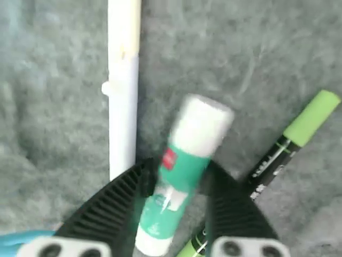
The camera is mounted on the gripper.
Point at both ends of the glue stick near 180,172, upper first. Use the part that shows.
210,99 and 146,254
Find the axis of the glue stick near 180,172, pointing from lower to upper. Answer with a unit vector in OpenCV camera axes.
(0.33, -0.88, -0.33)
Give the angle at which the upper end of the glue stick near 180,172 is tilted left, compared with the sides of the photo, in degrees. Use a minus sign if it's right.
-23
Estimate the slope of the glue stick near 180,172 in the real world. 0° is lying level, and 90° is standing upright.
0°.
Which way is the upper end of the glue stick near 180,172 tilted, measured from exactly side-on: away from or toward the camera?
Toward the camera.
